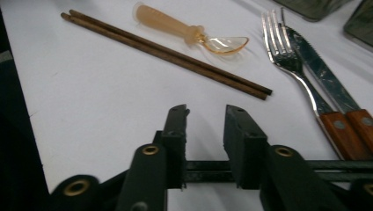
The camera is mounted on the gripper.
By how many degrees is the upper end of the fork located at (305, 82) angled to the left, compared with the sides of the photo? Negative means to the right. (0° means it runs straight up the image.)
34
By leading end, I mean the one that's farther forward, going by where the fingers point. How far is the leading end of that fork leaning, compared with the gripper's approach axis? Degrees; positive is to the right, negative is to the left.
-9
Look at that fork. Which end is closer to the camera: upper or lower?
lower
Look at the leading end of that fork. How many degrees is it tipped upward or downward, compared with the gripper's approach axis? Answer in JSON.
{"direction": "up", "degrees": 36}
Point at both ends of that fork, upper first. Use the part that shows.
(259, 15) and (358, 162)
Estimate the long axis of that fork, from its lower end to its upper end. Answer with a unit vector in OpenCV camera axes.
[-0.13, -0.80, 0.58]
